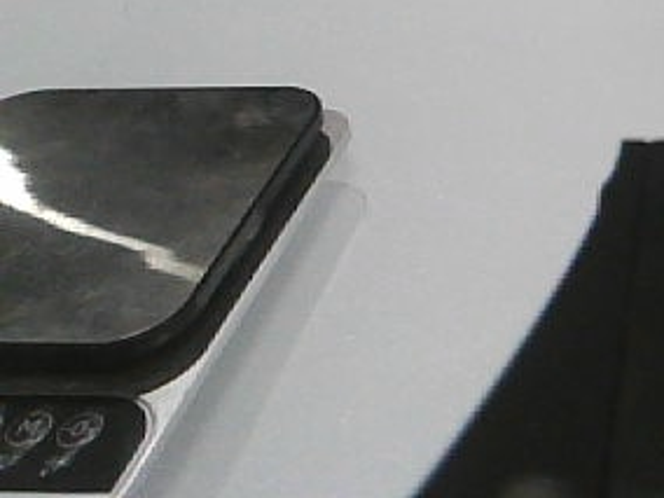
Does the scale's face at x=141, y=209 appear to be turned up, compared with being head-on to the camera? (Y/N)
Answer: Y
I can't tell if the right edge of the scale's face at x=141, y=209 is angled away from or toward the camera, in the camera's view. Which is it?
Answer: toward
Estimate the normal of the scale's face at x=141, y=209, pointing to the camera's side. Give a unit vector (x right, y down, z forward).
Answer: [-0.19, -0.79, -0.58]
